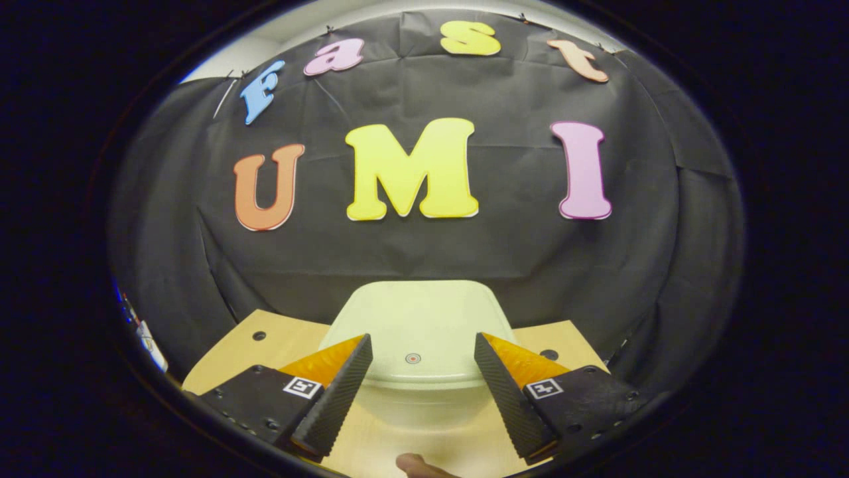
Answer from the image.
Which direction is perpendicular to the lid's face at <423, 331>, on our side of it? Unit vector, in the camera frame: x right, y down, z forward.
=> x=-0.04, y=-0.95, z=-0.30
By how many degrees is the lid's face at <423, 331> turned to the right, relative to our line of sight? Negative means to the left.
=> -4
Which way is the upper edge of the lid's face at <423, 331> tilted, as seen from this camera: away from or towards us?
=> Away.
